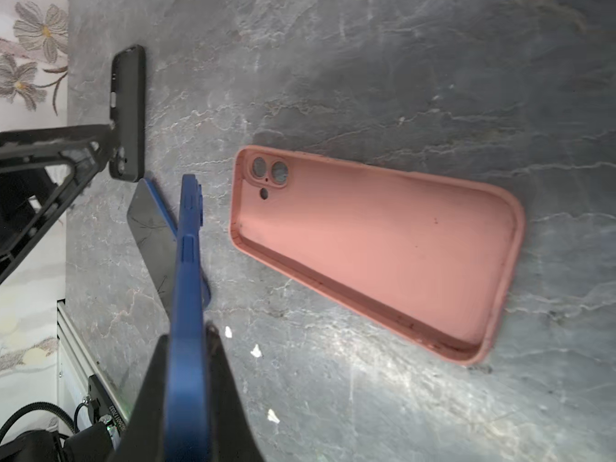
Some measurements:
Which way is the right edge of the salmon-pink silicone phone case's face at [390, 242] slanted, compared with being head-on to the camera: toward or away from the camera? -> toward the camera
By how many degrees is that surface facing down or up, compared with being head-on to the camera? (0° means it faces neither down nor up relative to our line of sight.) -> down by 10 deg
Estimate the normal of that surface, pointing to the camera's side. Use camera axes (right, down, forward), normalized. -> x=-0.53, y=0.13, z=-0.84
